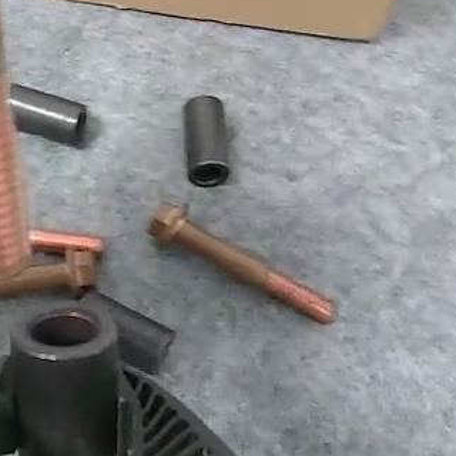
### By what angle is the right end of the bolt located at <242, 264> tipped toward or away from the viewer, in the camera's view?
3° away

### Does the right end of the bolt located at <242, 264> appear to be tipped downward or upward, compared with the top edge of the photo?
Down

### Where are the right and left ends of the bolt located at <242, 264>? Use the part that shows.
<335, 316> and <154, 216>

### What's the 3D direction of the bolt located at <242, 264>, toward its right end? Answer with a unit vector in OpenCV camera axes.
[0.87, 0.49, 0.00]

